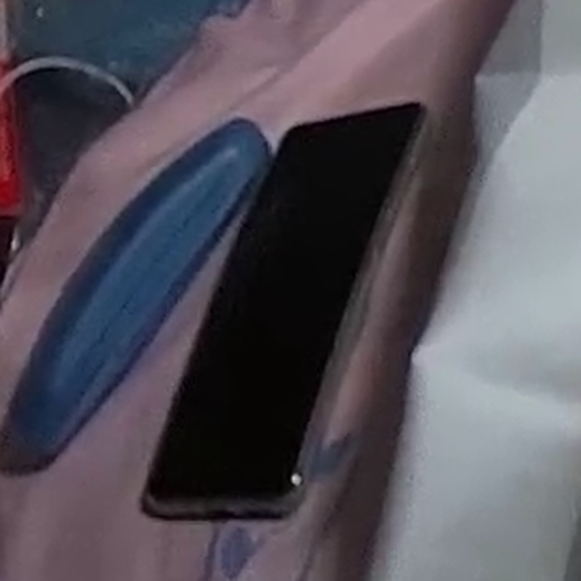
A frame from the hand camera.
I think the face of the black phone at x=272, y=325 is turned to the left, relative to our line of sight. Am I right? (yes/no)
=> yes
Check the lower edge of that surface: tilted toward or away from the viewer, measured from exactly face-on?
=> toward
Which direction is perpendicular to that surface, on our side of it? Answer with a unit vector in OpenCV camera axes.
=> x=-0.59, y=-0.57, z=-0.58
